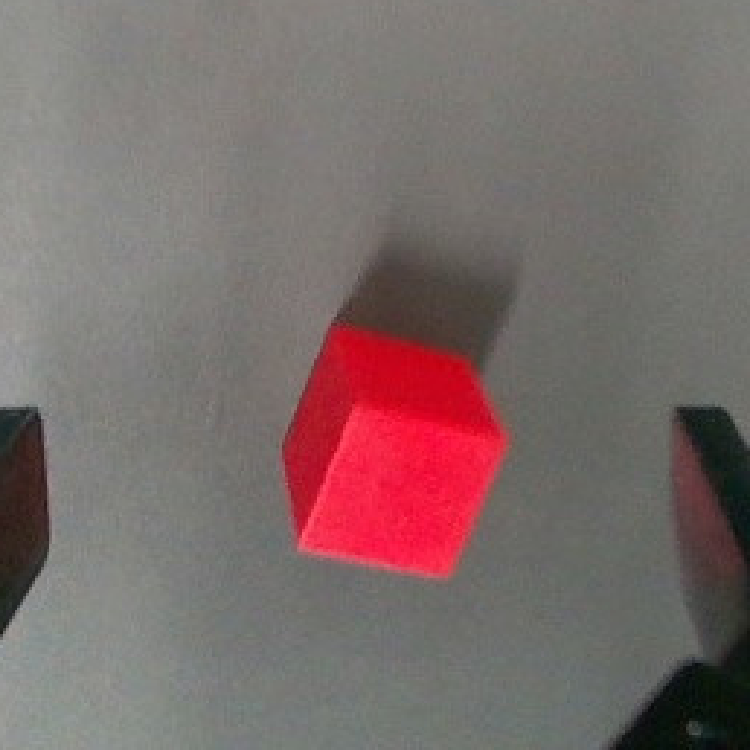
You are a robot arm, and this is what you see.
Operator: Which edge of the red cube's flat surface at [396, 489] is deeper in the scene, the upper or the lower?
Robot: the lower edge
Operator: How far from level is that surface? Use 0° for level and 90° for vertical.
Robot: 2°
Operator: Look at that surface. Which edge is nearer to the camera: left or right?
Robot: the left edge
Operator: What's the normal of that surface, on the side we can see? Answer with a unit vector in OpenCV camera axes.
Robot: [0.16, 0.46, -0.87]
